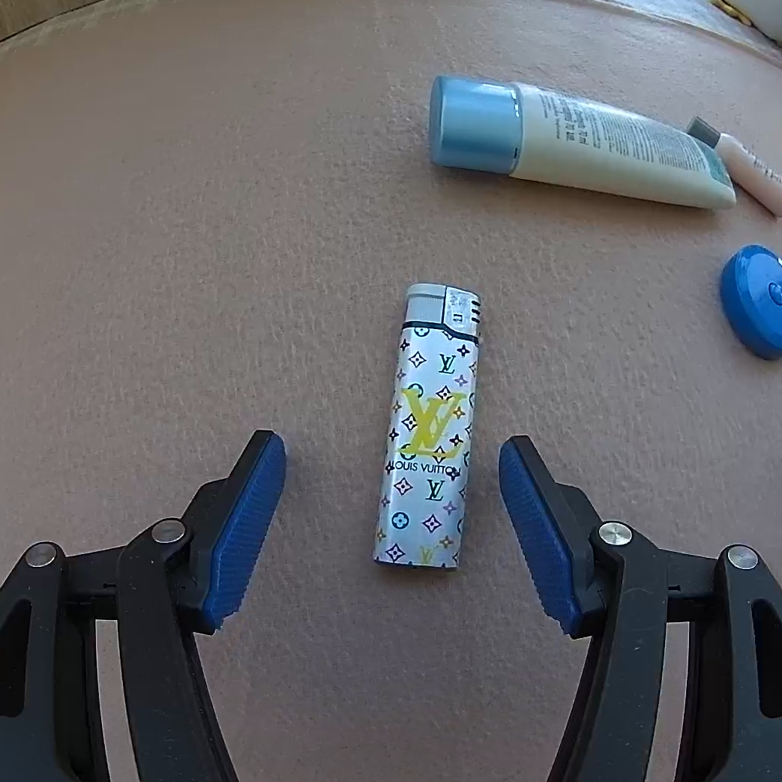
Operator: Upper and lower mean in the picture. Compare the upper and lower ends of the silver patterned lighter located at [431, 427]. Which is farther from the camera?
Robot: Upper
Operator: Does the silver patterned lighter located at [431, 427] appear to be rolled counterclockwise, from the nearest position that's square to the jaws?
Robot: No
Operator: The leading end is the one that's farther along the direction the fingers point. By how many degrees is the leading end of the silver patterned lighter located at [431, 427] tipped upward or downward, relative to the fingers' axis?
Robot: Up by 51°
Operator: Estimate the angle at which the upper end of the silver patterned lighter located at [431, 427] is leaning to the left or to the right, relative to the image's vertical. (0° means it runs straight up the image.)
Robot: Right by 5°
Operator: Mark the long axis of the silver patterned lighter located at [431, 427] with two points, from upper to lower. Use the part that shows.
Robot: [442, 286] and [417, 567]
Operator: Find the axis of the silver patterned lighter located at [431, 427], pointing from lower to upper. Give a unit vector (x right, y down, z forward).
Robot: x=0.11, y=-0.96, z=0.26
